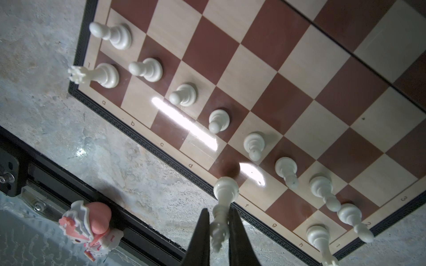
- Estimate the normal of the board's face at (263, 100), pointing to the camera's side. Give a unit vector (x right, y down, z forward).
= [-0.20, 0.31, -0.93]
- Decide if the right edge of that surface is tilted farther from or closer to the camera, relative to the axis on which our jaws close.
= closer
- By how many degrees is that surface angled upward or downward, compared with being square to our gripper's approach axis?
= 9 degrees up
